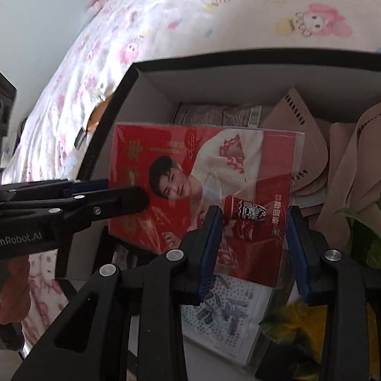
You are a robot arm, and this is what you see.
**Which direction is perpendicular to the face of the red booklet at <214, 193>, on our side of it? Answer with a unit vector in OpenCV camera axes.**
x=-0.54, y=0.06, z=-0.84

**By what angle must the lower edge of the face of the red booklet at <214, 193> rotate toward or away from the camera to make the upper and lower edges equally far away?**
Turn it 5° toward the camera

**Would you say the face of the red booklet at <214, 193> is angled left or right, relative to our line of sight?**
Left

